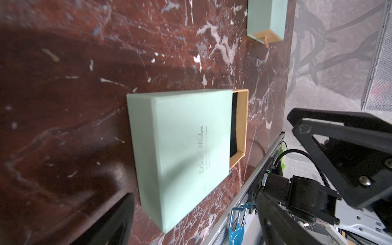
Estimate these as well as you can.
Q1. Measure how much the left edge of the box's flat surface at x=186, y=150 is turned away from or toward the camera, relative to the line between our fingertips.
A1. 47 degrees toward

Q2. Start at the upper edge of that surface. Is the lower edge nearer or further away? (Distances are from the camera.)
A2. Further away

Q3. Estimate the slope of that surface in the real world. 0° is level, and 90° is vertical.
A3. 1 degree

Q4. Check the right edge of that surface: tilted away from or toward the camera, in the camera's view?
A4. Away

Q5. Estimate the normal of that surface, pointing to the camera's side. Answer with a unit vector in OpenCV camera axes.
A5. [0.74, 0.15, -0.66]

